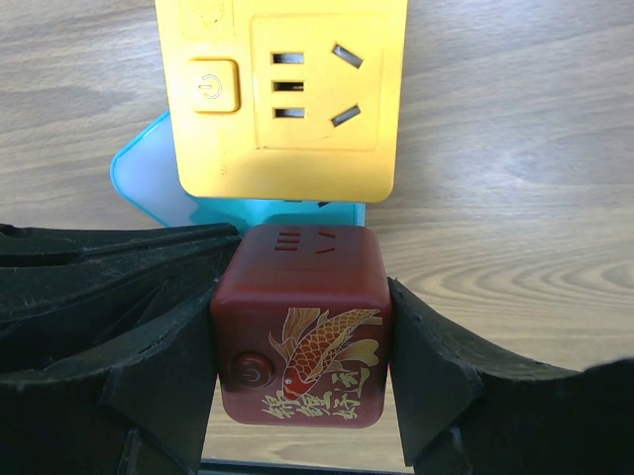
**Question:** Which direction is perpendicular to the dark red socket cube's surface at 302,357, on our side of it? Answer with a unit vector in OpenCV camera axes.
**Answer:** [-0.03, 0.35, -0.94]

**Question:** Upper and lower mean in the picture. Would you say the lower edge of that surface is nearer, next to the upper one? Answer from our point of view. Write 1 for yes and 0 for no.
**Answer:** 0

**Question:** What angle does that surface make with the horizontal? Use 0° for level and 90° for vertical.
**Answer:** 11 deg

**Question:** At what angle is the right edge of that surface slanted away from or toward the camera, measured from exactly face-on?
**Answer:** 5 deg toward the camera

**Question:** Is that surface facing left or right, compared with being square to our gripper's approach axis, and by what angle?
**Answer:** 2 deg left

